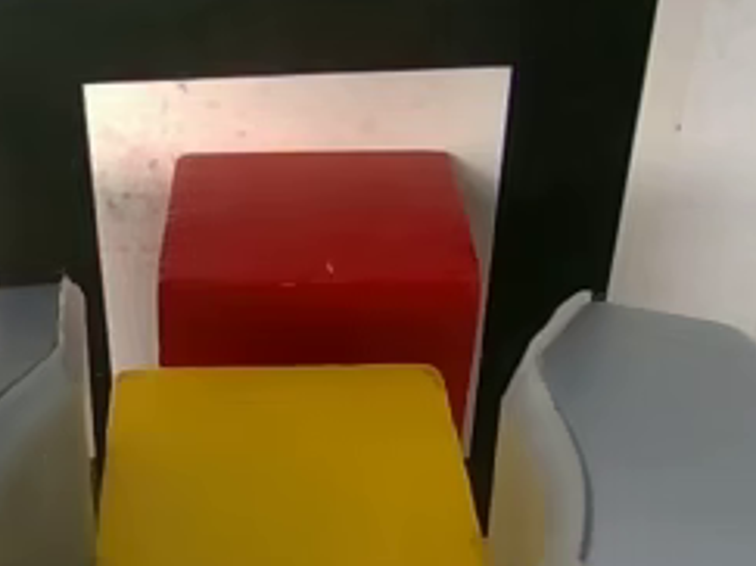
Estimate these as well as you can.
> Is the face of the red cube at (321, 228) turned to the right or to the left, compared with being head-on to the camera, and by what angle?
2° right
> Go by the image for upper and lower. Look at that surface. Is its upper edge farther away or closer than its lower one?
Farther away
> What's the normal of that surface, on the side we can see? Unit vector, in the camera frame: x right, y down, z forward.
x=0.04, y=-0.87, z=-0.50
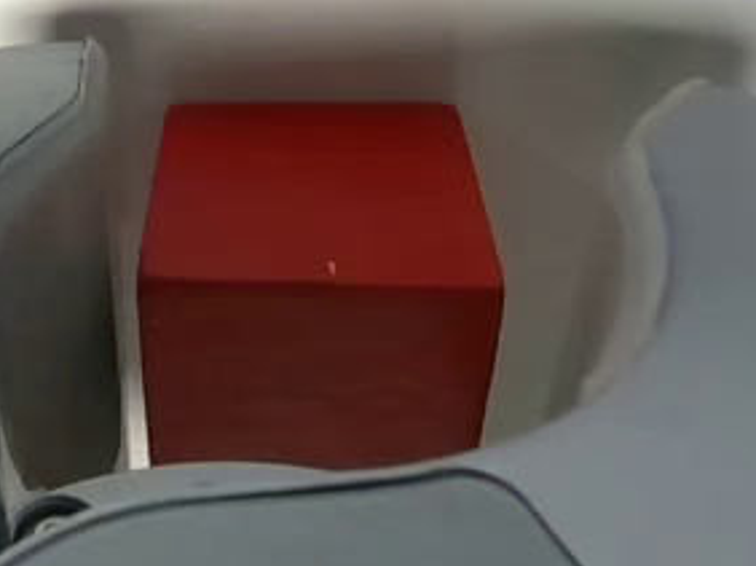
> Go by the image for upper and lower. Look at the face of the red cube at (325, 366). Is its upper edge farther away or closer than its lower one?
Closer
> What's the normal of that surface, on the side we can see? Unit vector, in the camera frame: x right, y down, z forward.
x=0.06, y=0.58, z=-0.81
